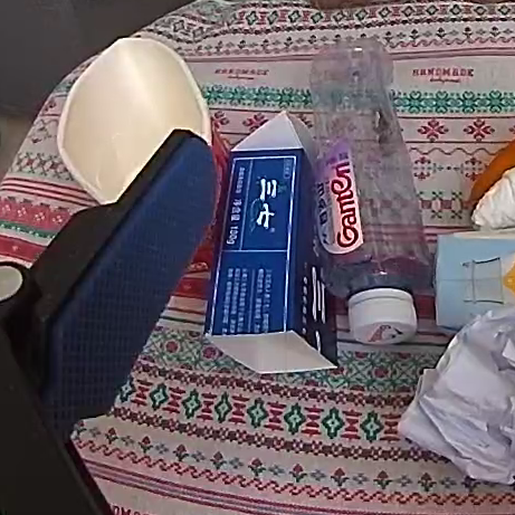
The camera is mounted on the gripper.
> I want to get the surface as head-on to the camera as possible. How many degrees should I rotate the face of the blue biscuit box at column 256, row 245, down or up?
turn it 34° down
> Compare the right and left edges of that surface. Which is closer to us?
the right edge
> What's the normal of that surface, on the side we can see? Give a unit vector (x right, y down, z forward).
[-0.21, -0.53, -0.82]
